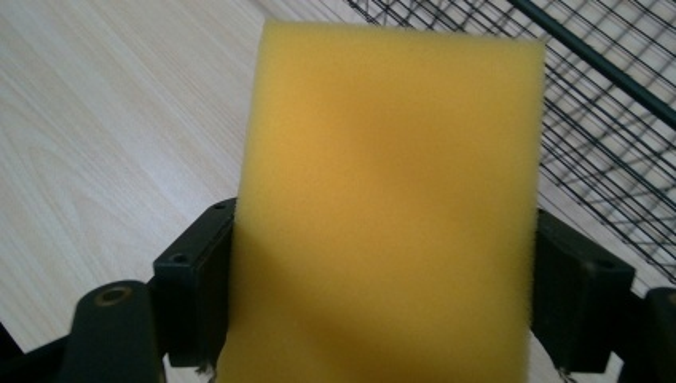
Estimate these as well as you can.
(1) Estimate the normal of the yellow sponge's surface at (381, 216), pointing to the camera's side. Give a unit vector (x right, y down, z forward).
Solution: [-0.07, -0.04, -1.00]
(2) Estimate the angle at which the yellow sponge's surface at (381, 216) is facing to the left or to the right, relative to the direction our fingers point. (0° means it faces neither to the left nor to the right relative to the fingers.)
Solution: 5 deg to the left
